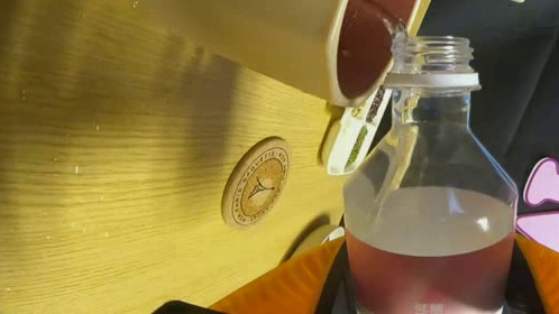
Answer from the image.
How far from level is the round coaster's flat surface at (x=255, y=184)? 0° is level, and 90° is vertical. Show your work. Normal (right, down, forward): (0.81, 0.29, -0.51)
Up: (0.81, 0.30, -0.51)
Result: 1 degree
